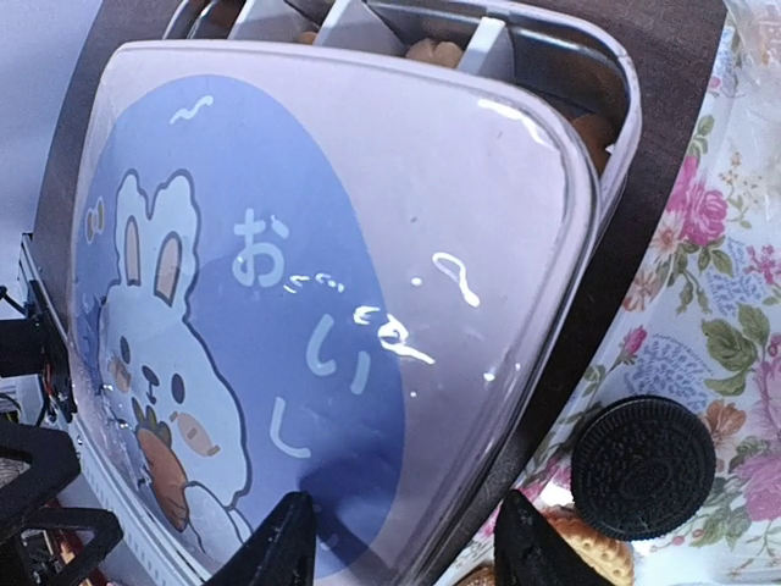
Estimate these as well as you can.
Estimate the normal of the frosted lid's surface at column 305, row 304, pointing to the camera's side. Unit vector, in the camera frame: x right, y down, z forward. (-0.44, 0.12, -0.89)
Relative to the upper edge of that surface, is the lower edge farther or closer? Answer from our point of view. Farther
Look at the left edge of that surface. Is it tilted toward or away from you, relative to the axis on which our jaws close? Away
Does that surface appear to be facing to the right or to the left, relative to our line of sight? Left
